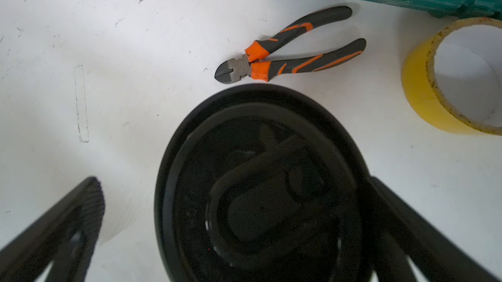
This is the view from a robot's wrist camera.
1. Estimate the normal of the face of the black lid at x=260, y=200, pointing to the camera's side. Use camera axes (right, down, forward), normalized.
[-0.09, 0.02, -1.00]
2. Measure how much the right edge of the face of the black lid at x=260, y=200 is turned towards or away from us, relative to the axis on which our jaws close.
Towards by 10°.
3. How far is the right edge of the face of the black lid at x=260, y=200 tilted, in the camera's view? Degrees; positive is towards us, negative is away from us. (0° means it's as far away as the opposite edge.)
4
